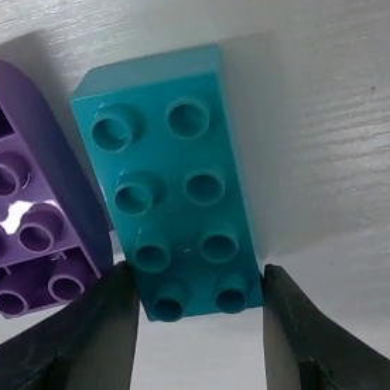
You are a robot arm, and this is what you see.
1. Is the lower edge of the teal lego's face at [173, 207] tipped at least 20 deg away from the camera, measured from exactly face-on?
Yes.
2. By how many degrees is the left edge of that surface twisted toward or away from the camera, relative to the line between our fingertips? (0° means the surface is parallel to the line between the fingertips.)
0 deg.
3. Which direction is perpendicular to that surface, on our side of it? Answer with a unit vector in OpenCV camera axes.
(-0.05, 0.51, -0.86)
